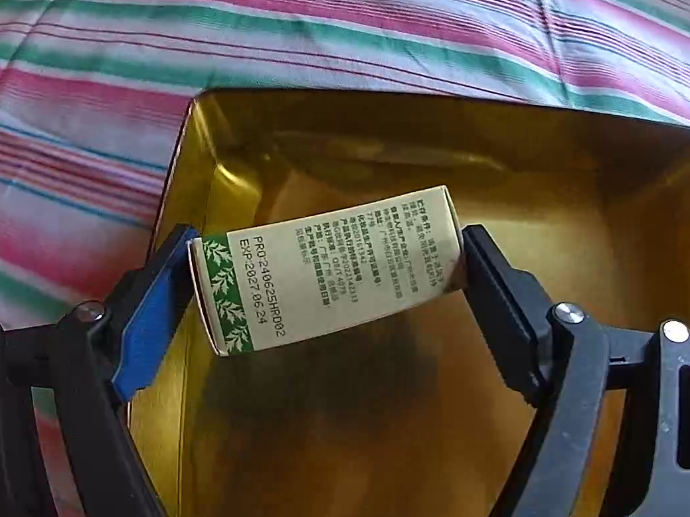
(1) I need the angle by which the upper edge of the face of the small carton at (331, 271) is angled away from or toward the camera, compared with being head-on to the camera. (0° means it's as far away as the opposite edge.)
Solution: 2 degrees toward.
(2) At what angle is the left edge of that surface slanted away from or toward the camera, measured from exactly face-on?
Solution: 6 degrees toward.
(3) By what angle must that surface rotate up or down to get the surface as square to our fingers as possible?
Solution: Turn it 35 degrees down.
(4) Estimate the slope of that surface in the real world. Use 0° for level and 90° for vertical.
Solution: 11 degrees.
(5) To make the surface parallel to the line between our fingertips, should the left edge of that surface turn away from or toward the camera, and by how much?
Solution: Turn it 4 degrees away from the camera.
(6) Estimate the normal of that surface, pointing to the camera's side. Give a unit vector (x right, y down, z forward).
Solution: [0.13, 0.00, -0.99]
